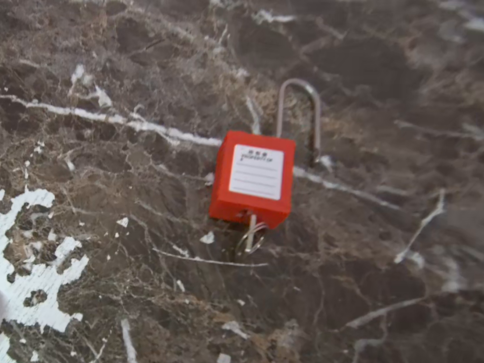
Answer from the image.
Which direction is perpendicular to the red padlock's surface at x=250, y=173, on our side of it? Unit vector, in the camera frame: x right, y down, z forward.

x=0.31, y=-0.52, z=-0.80

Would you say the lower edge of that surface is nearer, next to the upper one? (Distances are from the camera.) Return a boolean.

true

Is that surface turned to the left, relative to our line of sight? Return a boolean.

false

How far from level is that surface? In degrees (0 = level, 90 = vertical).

1°

